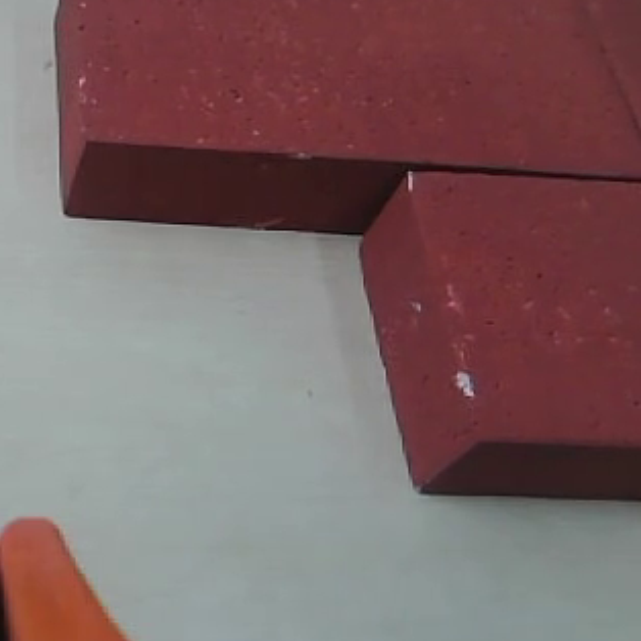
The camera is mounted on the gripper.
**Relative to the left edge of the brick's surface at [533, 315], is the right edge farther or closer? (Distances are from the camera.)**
Farther.

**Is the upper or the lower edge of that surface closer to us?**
Lower.

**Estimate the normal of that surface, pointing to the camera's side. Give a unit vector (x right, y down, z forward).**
x=0.37, y=-0.51, z=-0.78

